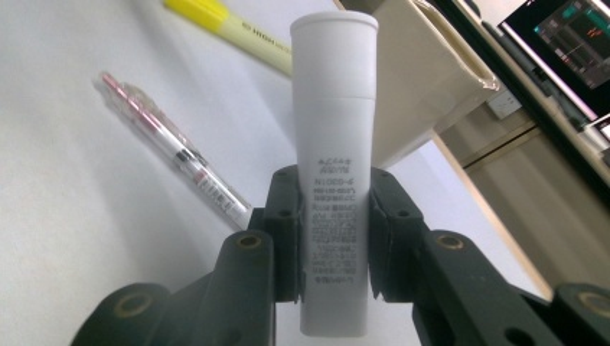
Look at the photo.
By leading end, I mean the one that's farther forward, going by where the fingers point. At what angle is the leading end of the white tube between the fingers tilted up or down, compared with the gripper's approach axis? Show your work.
Ends: upper 338,12; lower 332,336
Axis, lower to upper (right, down, forward): [0.02, -1.00, -0.04]
Fingers: [-0.01, -0.31, 0.95]
Result: Up by 74 degrees.
